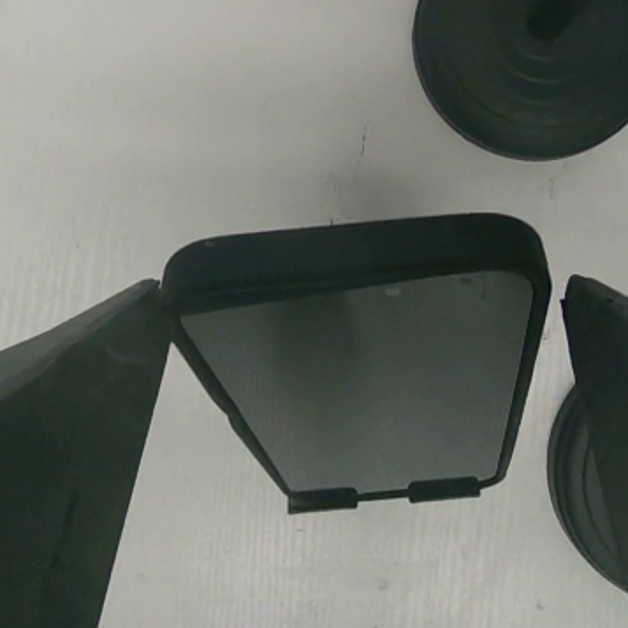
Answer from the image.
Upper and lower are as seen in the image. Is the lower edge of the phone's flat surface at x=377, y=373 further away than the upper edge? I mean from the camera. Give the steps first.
Normal (right, down, forward): [0.03, 0.87, -0.49]
Result: yes
